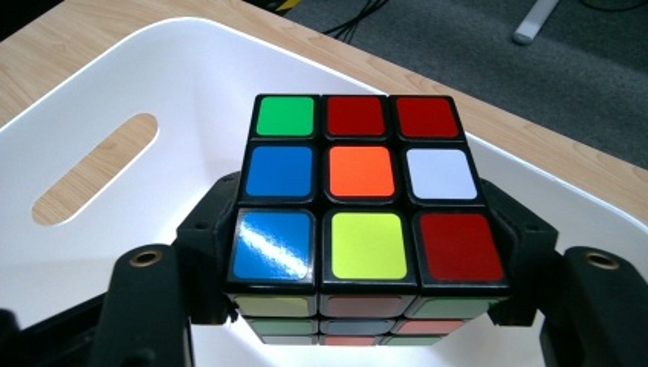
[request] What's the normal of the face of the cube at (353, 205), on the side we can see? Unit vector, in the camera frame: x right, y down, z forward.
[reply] (-0.01, -0.54, -0.84)
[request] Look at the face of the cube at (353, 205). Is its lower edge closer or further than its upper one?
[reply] closer
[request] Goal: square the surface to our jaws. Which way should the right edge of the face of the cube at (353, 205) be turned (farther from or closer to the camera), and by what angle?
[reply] turn it 1 degree farther from the camera
